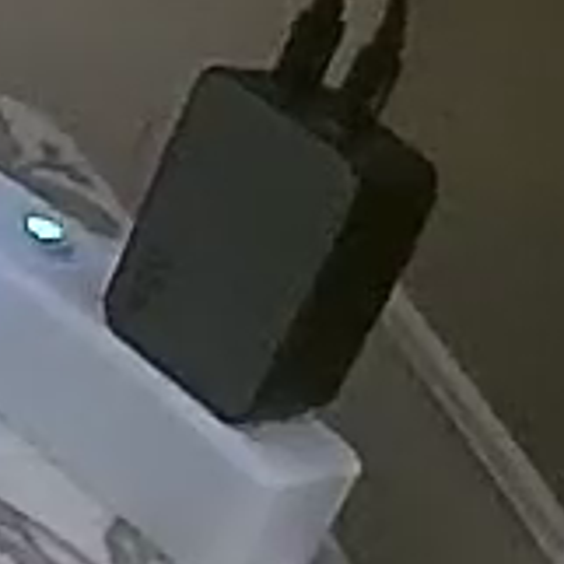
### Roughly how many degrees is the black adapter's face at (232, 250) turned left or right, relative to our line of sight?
30 deg left

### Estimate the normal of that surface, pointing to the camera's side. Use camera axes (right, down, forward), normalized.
(-0.48, 0.07, -0.87)

